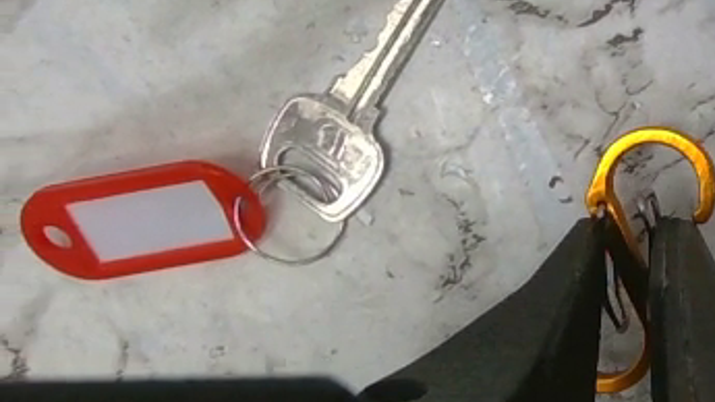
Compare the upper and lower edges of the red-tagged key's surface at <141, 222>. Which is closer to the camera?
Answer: upper
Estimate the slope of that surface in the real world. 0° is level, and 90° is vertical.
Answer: 22°
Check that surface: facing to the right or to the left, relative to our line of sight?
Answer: left
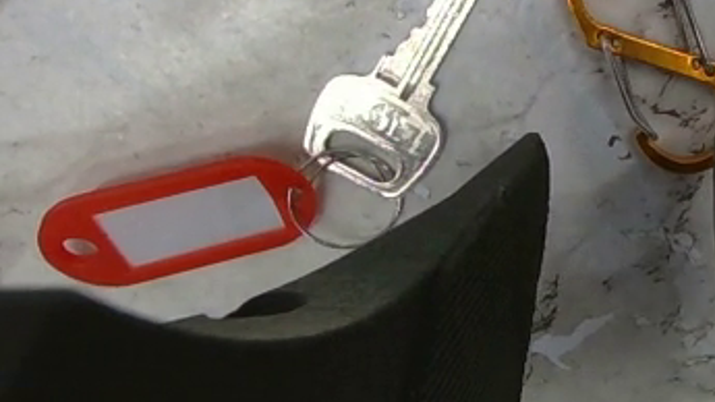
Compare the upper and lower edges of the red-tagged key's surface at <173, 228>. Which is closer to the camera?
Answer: upper
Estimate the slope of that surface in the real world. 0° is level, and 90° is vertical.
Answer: 18°
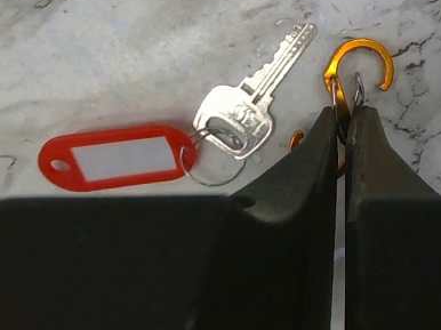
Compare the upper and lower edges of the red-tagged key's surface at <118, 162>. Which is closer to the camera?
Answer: upper
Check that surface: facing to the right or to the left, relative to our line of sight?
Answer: left
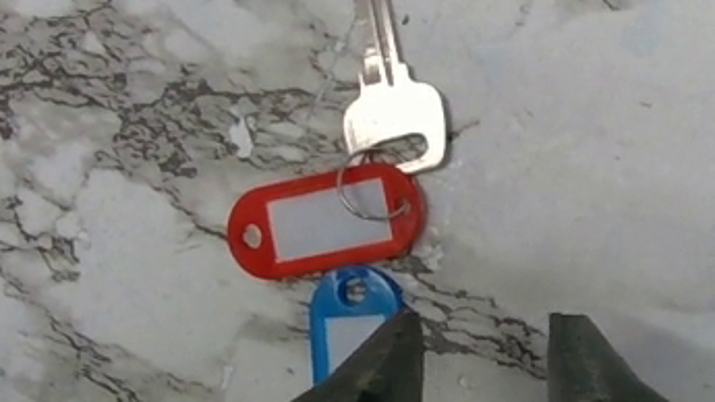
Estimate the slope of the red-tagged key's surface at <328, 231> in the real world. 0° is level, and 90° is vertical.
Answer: 1°
